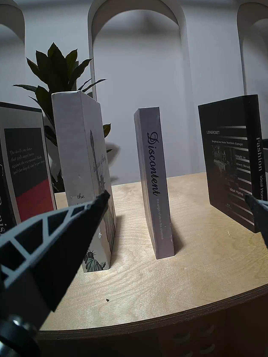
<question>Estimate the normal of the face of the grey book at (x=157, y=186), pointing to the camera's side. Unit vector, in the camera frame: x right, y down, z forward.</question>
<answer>x=0.01, y=0.25, z=-0.97</answer>
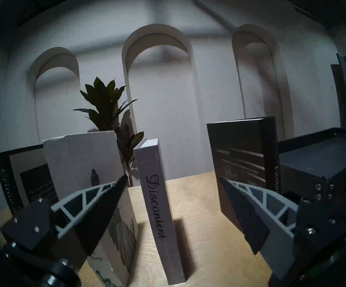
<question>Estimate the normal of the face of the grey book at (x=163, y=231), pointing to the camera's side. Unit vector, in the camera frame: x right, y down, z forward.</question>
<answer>x=0.05, y=0.12, z=-0.99</answer>
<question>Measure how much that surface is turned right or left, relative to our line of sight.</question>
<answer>0 degrees</answer>
